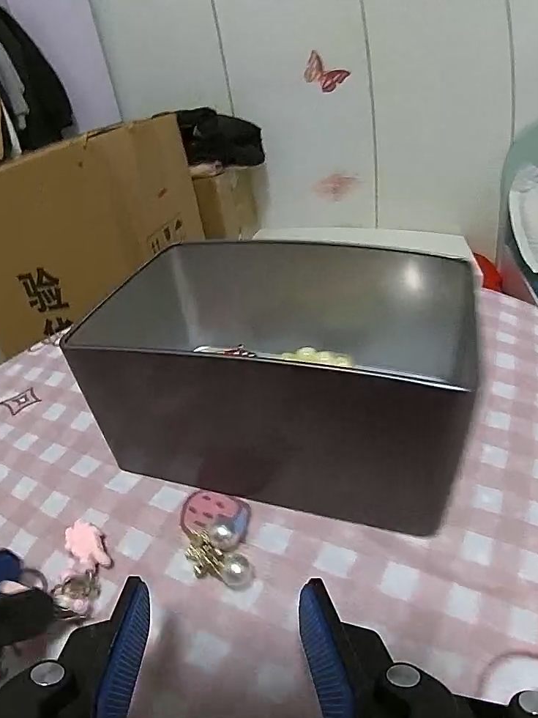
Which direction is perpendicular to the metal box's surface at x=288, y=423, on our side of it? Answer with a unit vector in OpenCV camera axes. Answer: x=-0.32, y=0.57, z=-0.76
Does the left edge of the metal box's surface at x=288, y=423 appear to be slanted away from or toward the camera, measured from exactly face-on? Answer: away from the camera
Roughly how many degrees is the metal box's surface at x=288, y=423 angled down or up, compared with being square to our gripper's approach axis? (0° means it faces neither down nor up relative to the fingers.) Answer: down by 39°
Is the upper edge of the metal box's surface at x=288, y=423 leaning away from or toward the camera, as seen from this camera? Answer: toward the camera
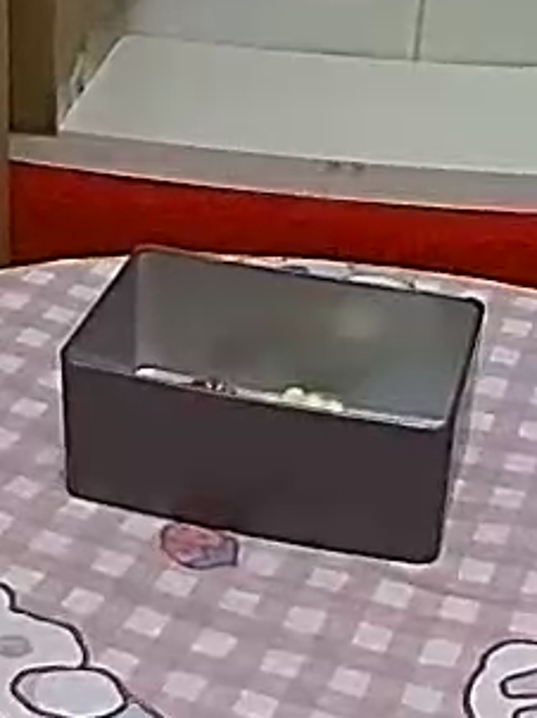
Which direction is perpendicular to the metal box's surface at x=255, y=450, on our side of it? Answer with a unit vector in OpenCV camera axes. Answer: x=-0.24, y=0.54, z=-0.80
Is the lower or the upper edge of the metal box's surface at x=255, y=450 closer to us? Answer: the upper edge
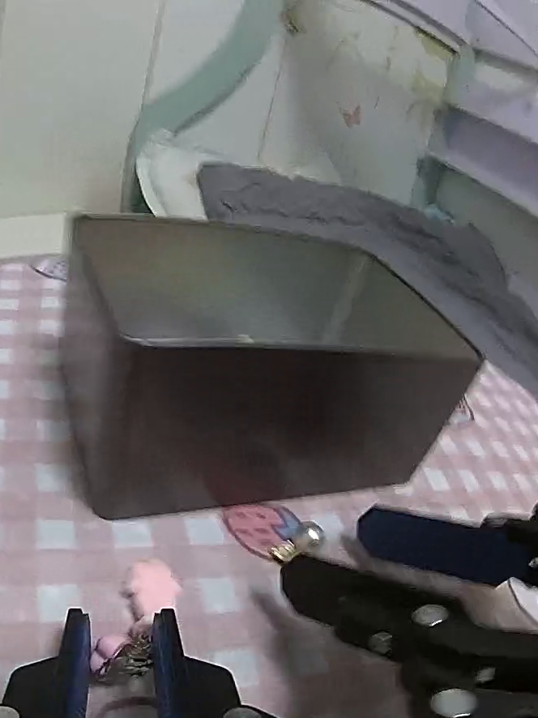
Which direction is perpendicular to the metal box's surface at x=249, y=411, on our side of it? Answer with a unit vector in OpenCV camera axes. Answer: x=0.41, y=0.59, z=-0.70
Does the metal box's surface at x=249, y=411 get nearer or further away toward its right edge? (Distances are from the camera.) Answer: further away
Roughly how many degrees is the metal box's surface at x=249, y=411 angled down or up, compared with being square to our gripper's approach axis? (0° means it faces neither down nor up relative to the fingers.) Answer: down by 36°
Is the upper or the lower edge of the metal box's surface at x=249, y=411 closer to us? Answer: the upper edge
